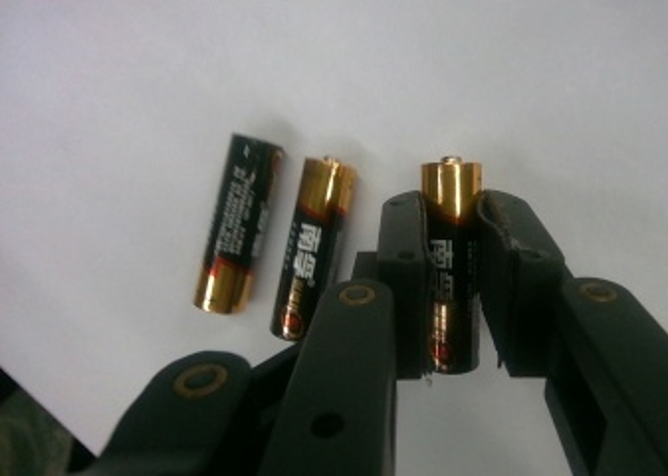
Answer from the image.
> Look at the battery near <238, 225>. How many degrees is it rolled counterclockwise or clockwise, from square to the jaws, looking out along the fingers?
clockwise by 16 degrees
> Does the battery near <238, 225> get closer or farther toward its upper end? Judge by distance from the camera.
closer
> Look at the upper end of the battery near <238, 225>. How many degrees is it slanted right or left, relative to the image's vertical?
right by 13 degrees
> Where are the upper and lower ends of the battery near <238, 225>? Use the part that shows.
<259, 140> and <218, 313>
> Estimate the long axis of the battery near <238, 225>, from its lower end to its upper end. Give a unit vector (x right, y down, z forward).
x=0.25, y=-0.95, z=-0.17
